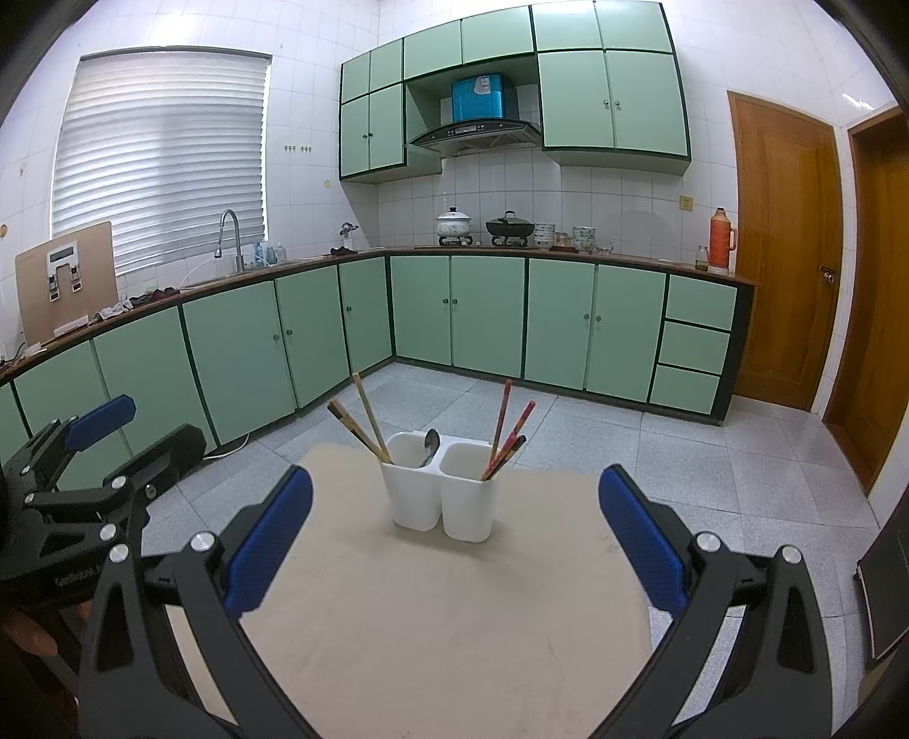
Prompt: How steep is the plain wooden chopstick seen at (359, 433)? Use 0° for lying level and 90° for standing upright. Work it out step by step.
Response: Ends: upper (329, 401); lower (389, 464)
Axis, lower to upper (right, down, forward): x=-0.47, y=-0.73, z=-0.50
Up: x=-0.02, y=-0.92, z=-0.39
Result: 61°

